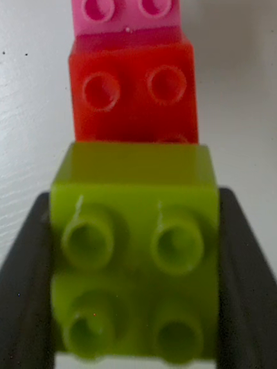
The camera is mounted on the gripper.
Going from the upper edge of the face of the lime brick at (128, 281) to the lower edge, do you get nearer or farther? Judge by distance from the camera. farther
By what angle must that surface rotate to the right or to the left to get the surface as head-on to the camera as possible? turn it 1 degree to the right
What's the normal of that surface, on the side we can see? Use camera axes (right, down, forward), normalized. [0.01, 0.39, -0.92]
